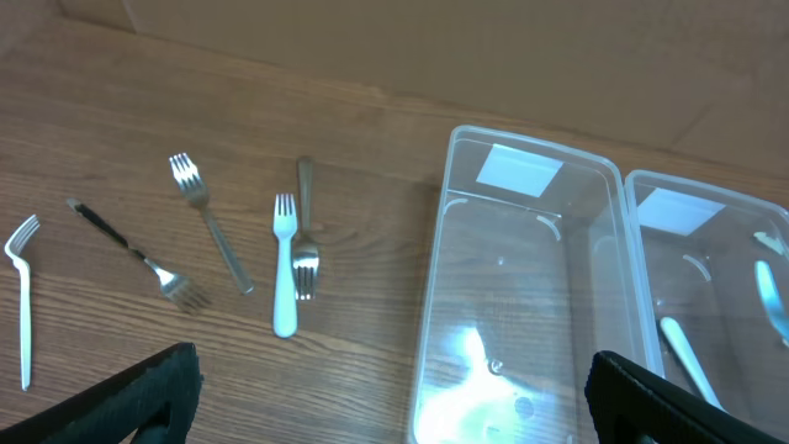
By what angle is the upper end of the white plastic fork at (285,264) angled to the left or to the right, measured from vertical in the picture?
0°
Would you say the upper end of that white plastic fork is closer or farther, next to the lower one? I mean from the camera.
farther
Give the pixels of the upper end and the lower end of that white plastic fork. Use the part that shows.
(284,194) and (285,337)
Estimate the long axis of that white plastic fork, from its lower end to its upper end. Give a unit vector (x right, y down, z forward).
x=-0.15, y=-0.83, z=0.53
